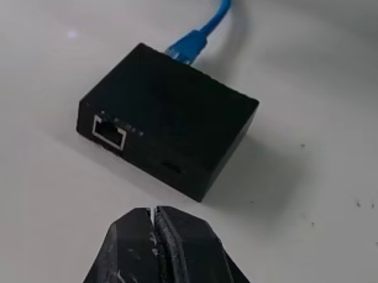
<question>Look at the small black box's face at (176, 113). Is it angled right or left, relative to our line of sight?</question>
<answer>Right</answer>
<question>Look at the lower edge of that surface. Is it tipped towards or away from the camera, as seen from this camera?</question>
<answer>Towards the camera</answer>
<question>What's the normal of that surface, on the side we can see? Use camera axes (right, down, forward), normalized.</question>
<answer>(0.20, -0.62, -0.76)</answer>
